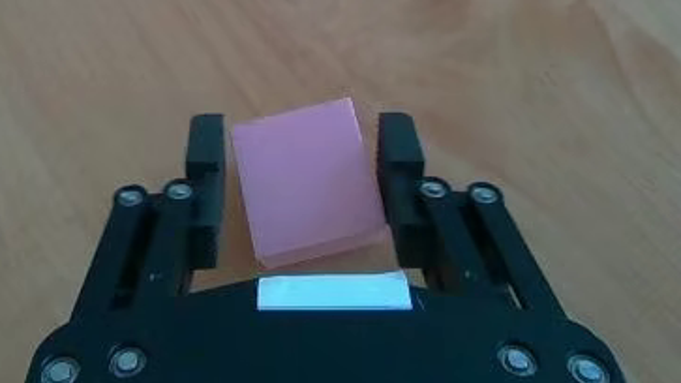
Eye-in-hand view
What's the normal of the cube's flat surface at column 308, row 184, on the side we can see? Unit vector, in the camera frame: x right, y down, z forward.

x=-0.03, y=-0.14, z=-0.99

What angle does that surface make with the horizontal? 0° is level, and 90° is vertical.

2°

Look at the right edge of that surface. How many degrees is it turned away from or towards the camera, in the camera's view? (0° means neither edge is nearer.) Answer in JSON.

{"direction": "towards", "degrees": 4}

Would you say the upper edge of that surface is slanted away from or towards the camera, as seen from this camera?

Away

